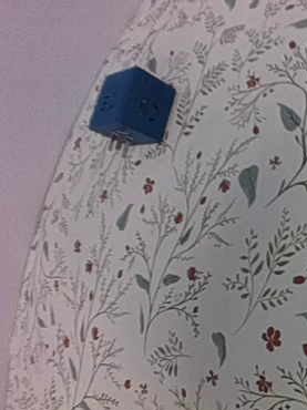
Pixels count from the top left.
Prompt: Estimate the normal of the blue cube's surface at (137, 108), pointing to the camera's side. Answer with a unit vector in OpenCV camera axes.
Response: x=0.61, y=0.06, z=-0.79

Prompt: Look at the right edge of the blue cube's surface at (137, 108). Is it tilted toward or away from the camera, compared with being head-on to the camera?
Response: Away.

